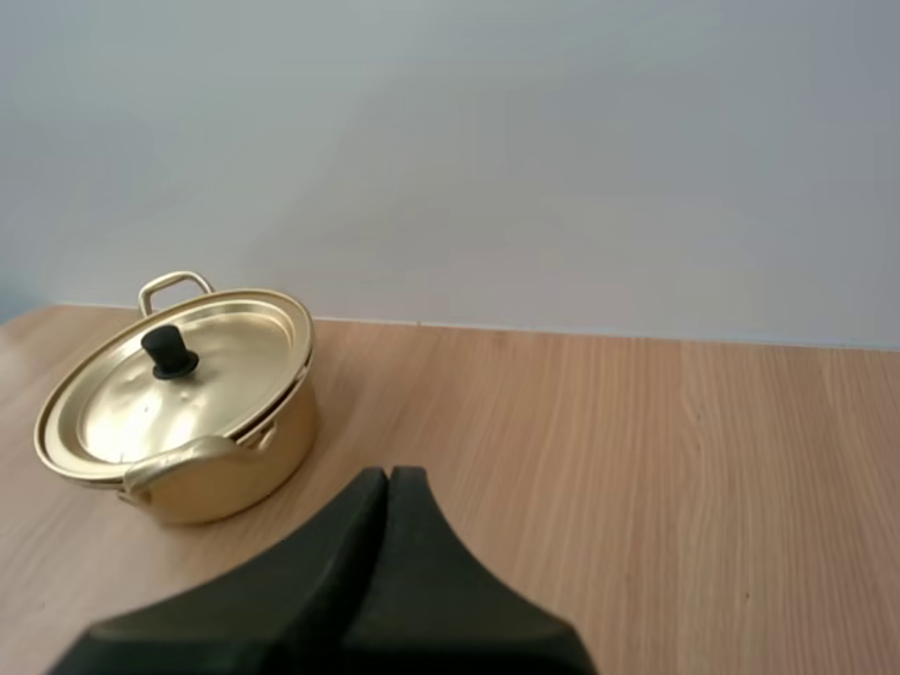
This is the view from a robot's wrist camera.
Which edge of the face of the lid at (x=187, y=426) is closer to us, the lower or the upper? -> the lower edge
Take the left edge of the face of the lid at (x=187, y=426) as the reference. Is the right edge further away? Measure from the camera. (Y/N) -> N
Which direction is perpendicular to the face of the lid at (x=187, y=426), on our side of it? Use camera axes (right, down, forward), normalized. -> [-0.19, -0.76, -0.63]
